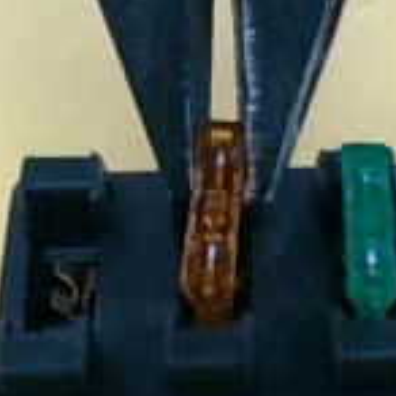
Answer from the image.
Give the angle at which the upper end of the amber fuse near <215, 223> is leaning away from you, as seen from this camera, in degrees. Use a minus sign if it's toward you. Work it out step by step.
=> Ends: upper <226, 118>; lower <204, 324>
Axis, lower to upper (right, down, forward): (0.12, -0.85, 0.51)
Result: 30
